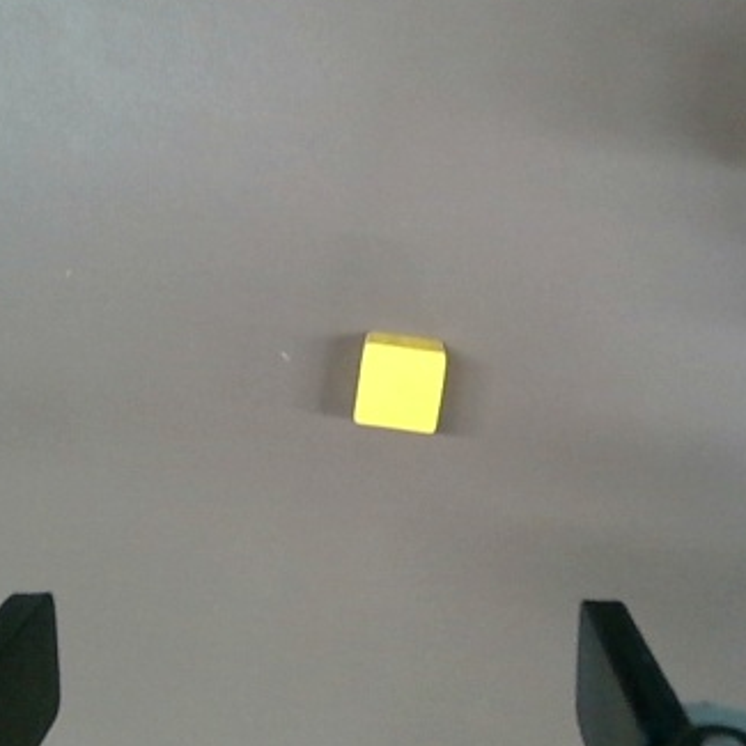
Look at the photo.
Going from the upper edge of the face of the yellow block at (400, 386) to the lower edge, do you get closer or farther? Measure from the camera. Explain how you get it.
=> Normal (right, down, forward): (-0.03, 0.19, -0.98)
Result: Farther
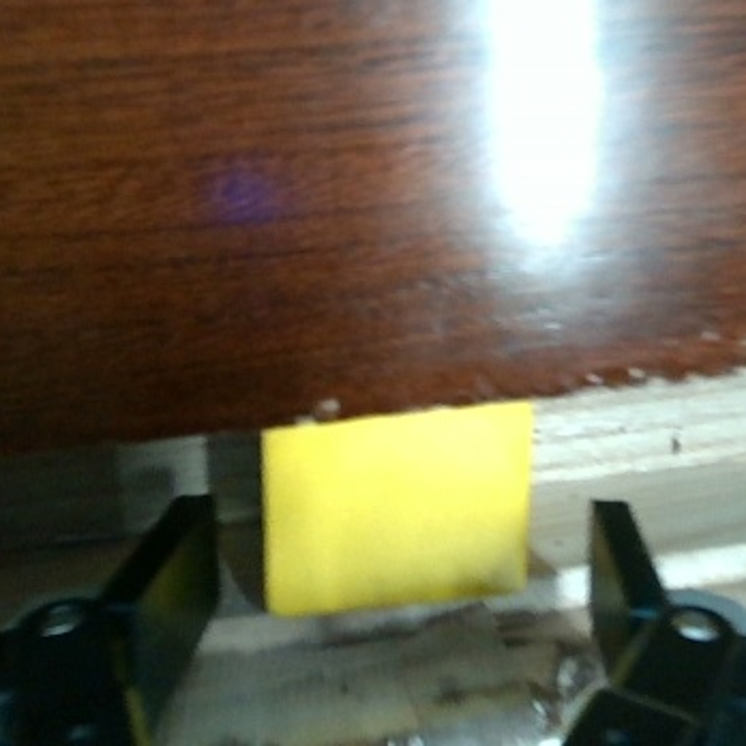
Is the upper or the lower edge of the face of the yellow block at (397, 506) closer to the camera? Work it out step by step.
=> Normal (right, down, forward): (0.11, 0.35, -0.93)
Result: The upper edge
